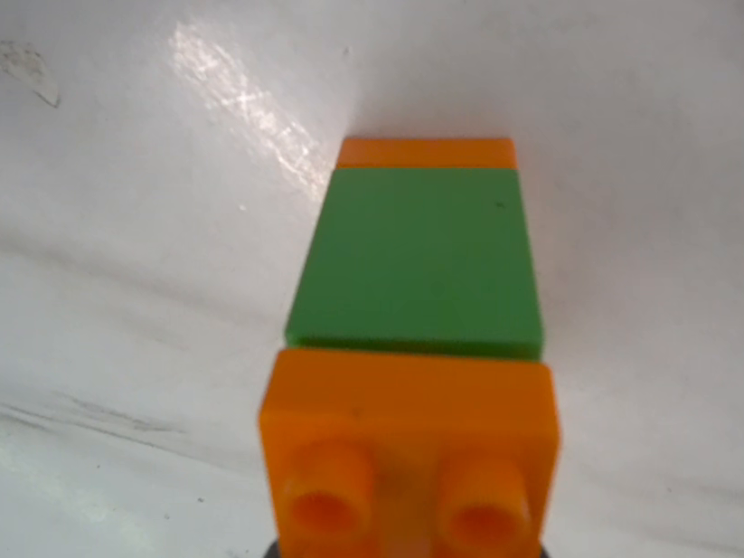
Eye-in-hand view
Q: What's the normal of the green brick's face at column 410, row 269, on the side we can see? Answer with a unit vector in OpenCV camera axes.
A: [-0.06, -0.77, -0.63]
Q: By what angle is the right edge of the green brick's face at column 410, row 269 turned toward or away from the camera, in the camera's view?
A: Toward the camera by 2 deg
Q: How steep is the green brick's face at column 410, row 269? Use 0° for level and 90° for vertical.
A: 89 deg
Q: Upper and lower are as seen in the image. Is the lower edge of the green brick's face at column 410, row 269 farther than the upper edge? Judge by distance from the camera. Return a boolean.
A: False
